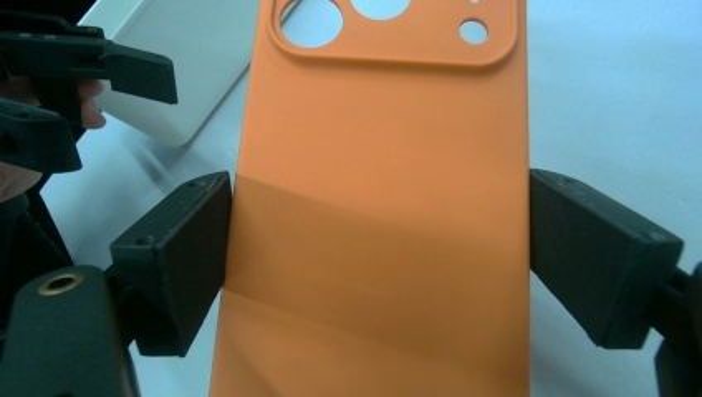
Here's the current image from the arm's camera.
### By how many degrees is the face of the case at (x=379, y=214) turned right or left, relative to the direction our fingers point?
left by 2 deg

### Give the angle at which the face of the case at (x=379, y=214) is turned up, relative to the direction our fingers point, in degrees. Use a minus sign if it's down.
23

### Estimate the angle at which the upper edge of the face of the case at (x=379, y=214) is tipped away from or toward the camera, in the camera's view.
away by 2 deg

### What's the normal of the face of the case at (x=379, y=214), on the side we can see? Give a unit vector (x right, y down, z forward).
[-0.02, -0.08, -1.00]

